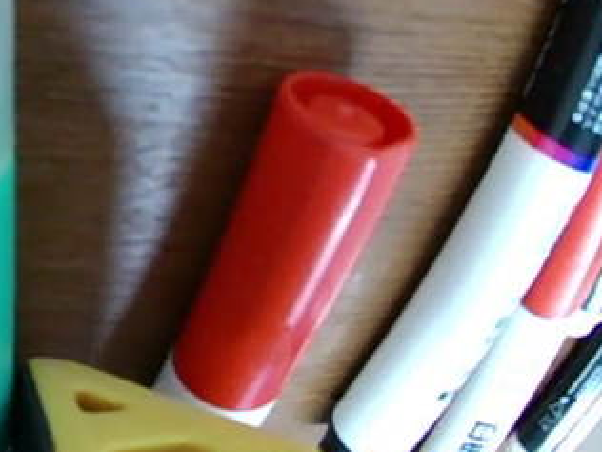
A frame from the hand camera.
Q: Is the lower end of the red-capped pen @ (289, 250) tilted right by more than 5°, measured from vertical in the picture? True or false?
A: False
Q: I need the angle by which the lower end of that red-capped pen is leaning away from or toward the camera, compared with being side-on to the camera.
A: 30° away
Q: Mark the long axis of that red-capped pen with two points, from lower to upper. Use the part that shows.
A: (210, 412) and (354, 79)
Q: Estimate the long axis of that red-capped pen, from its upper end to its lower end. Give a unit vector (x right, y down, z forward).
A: x=-0.33, y=0.83, z=0.45
